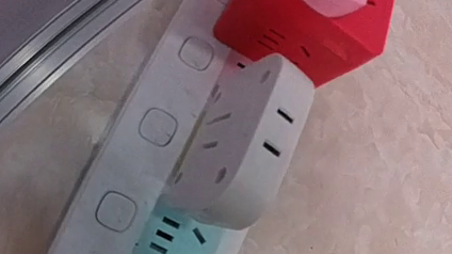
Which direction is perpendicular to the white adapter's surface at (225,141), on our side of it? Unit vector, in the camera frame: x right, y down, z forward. (-0.77, -0.52, -0.35)
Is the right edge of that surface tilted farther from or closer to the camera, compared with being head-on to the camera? closer
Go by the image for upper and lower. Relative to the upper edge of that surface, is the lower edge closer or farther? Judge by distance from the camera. closer
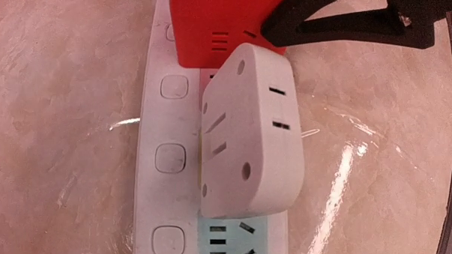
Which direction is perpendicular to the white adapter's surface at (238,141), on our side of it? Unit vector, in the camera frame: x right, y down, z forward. (-0.89, -0.16, -0.43)
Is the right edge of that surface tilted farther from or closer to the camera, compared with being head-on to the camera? closer
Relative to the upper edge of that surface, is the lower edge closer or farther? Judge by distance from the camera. closer
